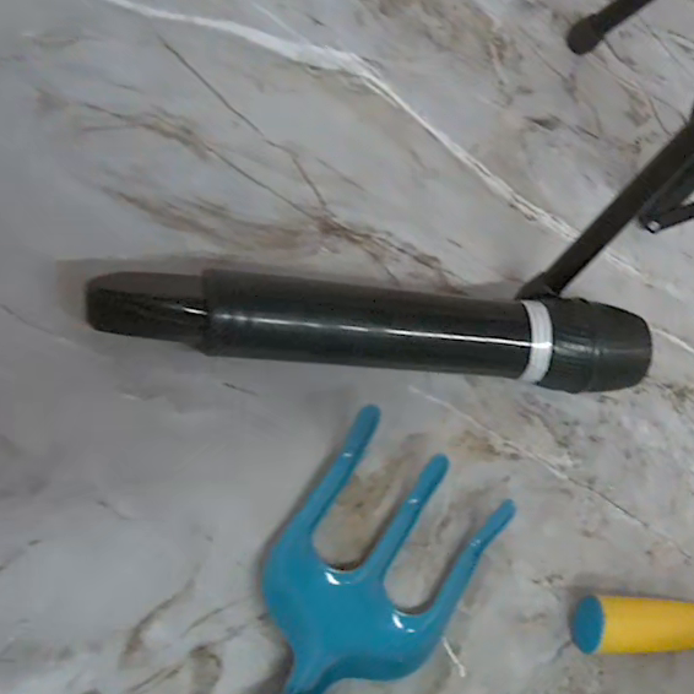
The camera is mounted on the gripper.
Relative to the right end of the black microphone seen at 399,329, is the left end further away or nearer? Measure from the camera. nearer
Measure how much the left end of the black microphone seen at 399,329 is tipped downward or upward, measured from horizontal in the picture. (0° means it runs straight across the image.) upward by 6 degrees
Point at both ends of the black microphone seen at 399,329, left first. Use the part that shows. 85,298 and 651,355
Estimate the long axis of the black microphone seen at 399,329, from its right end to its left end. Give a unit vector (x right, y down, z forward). (-0.98, -0.06, -0.20)
